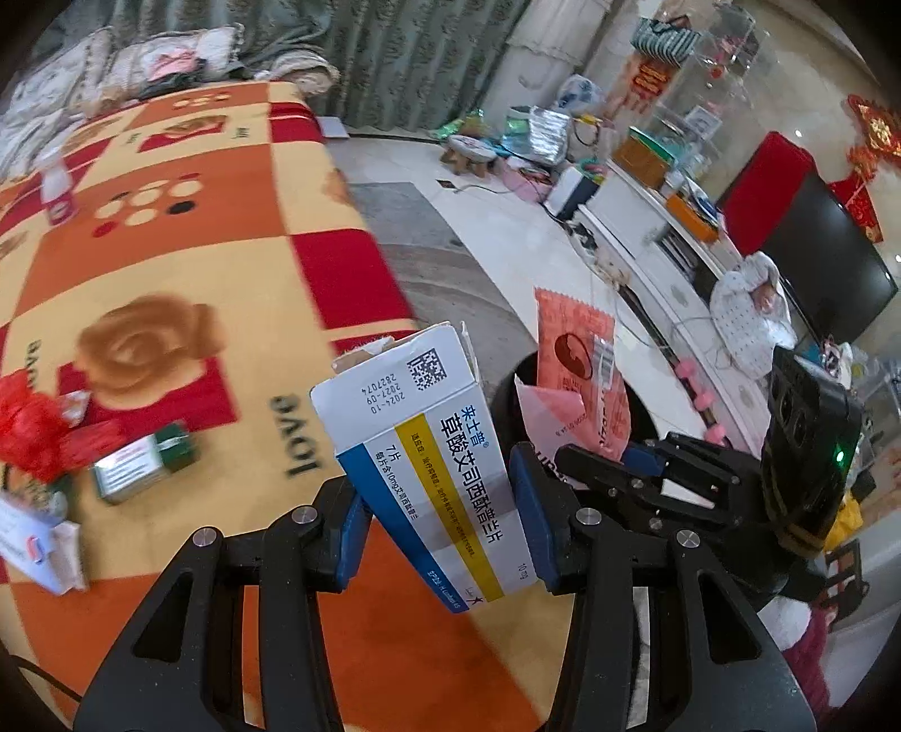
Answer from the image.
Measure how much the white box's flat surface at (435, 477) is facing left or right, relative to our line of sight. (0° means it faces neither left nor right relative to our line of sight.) 18 degrees right
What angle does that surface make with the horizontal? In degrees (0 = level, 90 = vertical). 50 degrees
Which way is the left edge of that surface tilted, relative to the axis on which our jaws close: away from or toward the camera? toward
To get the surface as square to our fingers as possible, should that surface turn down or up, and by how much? turn it 3 degrees up
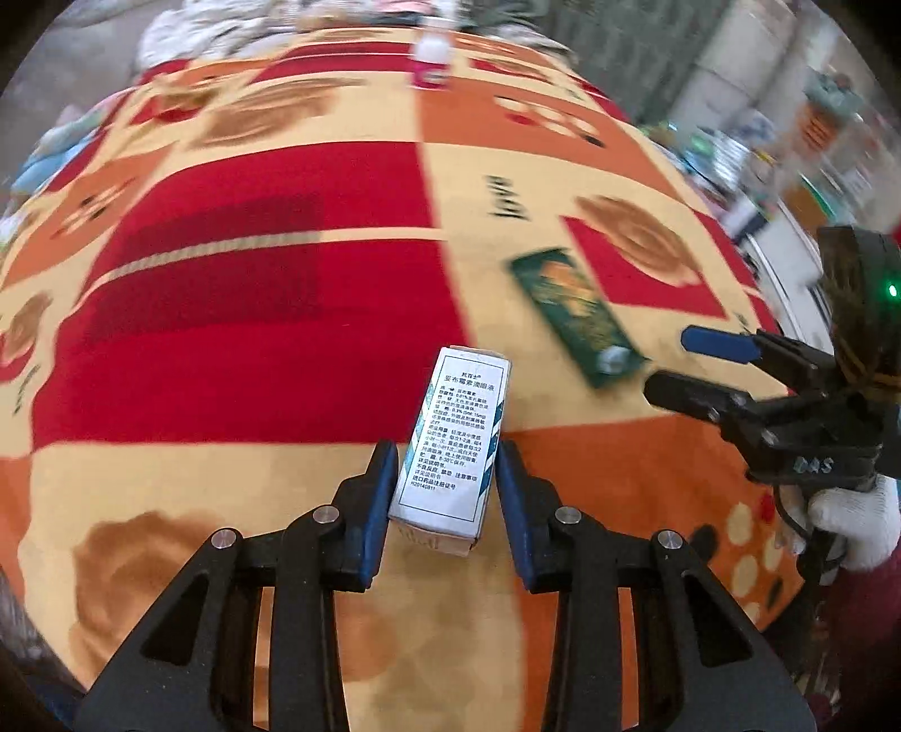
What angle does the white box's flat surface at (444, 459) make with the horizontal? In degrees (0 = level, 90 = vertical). 13 degrees
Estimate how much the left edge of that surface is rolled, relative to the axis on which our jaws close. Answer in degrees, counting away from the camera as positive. 1
